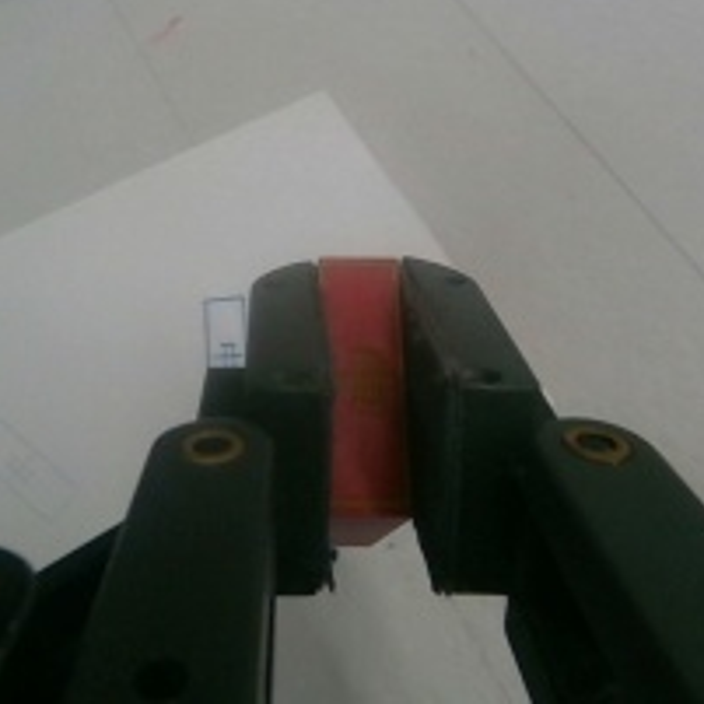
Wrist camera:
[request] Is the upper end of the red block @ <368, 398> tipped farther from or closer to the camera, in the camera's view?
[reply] Farther
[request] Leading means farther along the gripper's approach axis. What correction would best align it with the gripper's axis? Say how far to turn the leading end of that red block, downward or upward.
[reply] Turn it down by 43 degrees
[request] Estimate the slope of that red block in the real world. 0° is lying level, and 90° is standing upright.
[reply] 3 degrees
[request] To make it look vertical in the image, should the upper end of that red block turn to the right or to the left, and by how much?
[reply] Turn it right by 3 degrees
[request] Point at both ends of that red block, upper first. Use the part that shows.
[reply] <360, 259> and <377, 544>
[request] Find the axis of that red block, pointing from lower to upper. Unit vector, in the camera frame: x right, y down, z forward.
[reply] x=-0.04, y=-0.91, z=0.42
